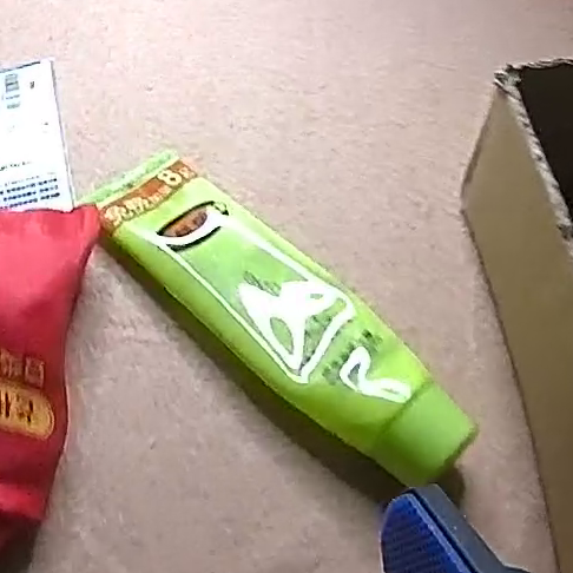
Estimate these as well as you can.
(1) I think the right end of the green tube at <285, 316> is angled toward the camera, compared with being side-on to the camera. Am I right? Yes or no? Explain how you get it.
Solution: Ends: right <450, 467>; left <114, 169>
Axis, left to right (right, down, forward): x=0.69, y=0.58, z=-0.43
Result: Yes.
